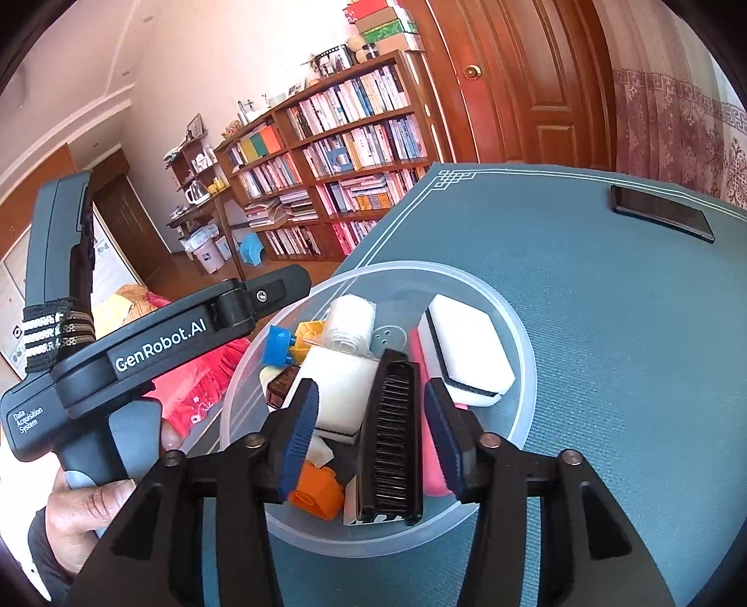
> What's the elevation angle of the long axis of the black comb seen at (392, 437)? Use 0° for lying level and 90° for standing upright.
11°
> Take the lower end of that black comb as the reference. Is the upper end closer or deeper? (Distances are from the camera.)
deeper
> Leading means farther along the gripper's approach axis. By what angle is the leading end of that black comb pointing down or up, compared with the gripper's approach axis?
19° up
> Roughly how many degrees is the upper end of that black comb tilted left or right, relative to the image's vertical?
5° right
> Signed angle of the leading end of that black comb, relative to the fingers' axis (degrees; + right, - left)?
7
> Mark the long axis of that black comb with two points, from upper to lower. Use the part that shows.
(399, 349) and (384, 523)
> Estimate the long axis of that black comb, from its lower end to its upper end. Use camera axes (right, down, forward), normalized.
x=0.11, y=-0.52, z=0.84
